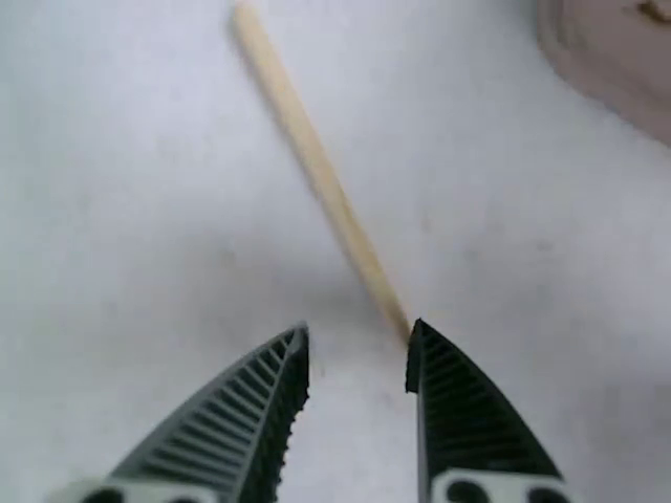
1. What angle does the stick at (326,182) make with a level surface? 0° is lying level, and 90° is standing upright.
1°
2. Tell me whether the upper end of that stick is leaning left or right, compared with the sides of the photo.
Left
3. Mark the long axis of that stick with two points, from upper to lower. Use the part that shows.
(237,4) and (405,341)
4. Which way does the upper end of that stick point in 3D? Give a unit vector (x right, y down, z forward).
(-0.45, -0.89, -0.12)
